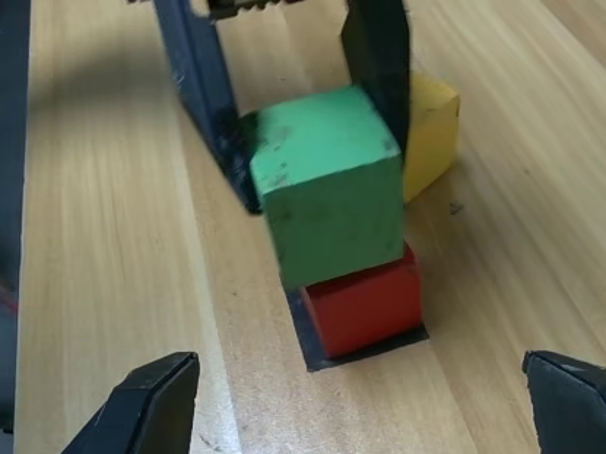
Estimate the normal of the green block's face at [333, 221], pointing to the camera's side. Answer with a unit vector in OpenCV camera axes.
(0.23, 0.58, -0.79)
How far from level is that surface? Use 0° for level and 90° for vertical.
83°
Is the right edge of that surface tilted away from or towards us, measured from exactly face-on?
away from us
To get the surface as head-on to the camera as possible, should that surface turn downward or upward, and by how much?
turn it upward by 36°
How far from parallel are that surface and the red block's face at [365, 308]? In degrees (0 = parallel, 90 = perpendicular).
2°
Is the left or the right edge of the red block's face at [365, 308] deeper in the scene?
the right edge
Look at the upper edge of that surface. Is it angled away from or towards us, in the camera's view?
towards us
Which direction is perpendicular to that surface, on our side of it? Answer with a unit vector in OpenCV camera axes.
(0.26, 0.58, -0.77)
